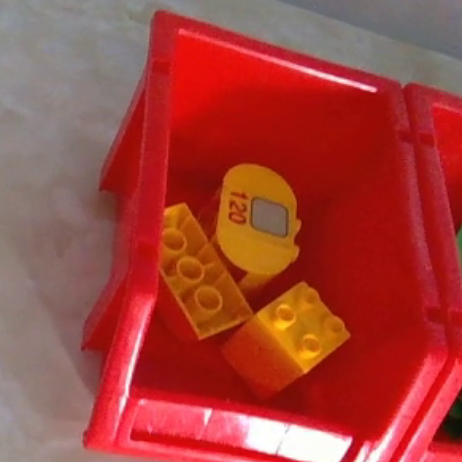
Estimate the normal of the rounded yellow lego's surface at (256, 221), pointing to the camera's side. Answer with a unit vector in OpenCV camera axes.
x=0.43, y=-0.54, z=-0.72
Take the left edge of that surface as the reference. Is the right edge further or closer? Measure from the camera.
further
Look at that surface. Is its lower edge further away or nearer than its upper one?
nearer
